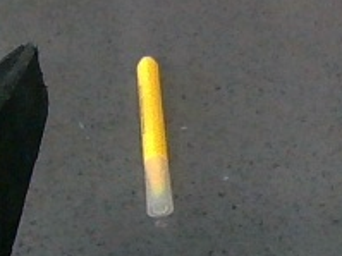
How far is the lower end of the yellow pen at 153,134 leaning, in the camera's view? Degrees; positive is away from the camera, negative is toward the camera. -41
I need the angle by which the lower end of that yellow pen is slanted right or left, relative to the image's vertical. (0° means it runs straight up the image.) 6 deg right
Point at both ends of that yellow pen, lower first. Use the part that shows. 161,216 and 146,57
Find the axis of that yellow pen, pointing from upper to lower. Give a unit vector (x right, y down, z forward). [0.11, 0.75, -0.65]
